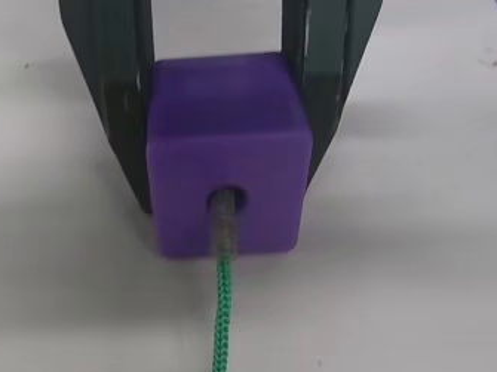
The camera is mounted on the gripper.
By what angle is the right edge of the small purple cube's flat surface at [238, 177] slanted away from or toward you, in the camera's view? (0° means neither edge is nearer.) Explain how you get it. Normal (right, down, forward): [0.11, 0.60, -0.79]
Result: Away from me by 7°
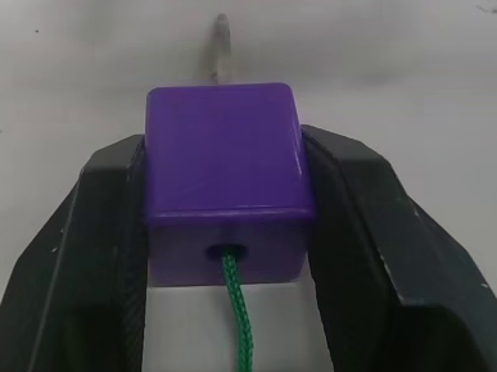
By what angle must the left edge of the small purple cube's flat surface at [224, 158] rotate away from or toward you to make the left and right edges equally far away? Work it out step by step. Normal (right, down, forward): [0.06, -0.52, -0.85]
Result: Turn it away from me by 1°
